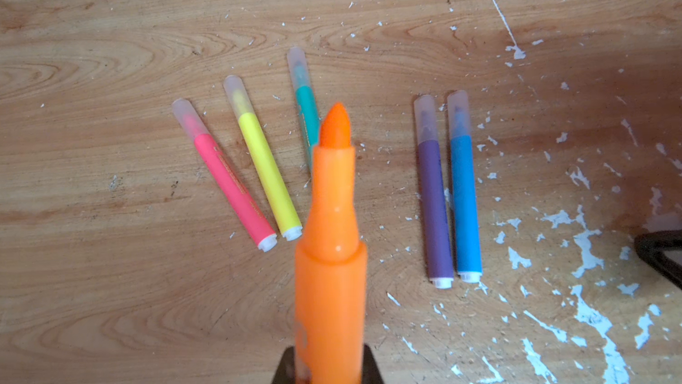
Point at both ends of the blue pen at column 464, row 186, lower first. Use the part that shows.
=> column 468, row 282 and column 459, row 90
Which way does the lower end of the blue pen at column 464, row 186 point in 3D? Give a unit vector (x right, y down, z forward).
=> (-0.06, 0.96, -0.27)
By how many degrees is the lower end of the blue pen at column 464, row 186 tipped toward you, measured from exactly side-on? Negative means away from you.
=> 18
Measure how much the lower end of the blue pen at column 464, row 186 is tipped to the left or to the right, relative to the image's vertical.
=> 3 degrees to the right
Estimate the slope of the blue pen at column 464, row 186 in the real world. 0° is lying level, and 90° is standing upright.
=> 1 degree
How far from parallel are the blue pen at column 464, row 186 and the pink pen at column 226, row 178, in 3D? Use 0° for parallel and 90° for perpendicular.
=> 41 degrees
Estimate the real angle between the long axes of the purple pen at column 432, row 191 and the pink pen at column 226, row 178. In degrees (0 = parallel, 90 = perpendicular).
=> 37 degrees
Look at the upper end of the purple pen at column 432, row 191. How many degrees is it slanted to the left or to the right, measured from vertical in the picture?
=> 6 degrees to the left
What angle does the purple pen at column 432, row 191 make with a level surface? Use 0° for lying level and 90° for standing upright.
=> 0 degrees
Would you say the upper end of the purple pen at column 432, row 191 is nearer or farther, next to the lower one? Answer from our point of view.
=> Farther
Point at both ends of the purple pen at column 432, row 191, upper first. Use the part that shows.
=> column 423, row 95 and column 441, row 288
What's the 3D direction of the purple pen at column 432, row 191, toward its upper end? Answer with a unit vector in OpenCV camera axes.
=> (-0.01, -0.96, 0.28)
